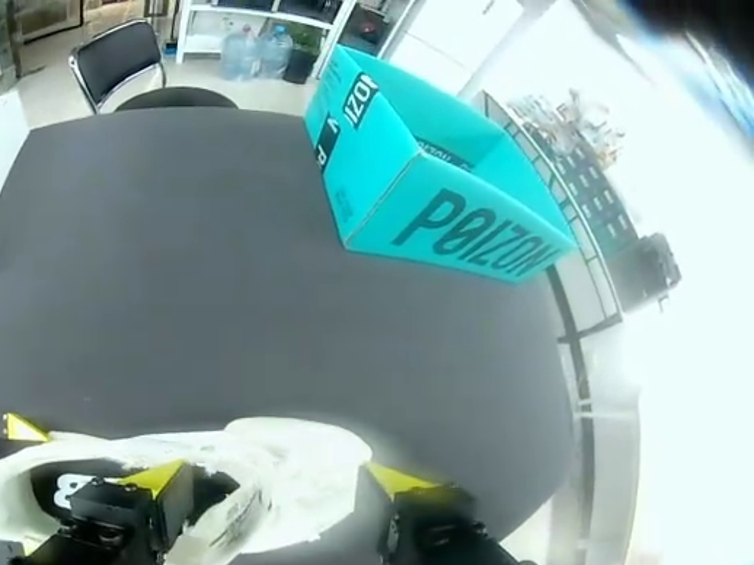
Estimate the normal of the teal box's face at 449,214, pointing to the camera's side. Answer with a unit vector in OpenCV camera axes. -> [0.20, 0.88, -0.43]
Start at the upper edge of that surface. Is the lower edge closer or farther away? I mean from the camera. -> farther away
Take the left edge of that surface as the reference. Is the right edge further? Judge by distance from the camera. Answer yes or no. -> yes
